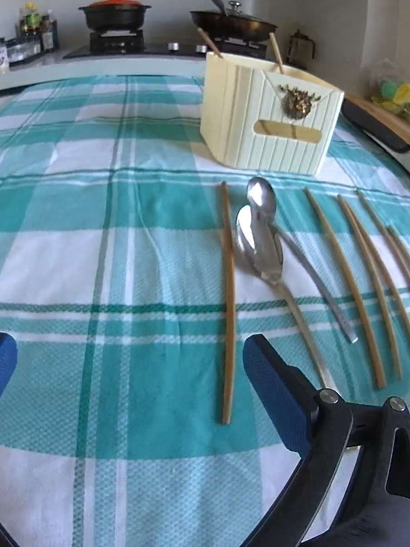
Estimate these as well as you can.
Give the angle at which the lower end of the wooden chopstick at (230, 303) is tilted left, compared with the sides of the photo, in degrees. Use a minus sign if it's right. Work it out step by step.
Ends: lower (225, 424); upper (222, 182)
Result: -1
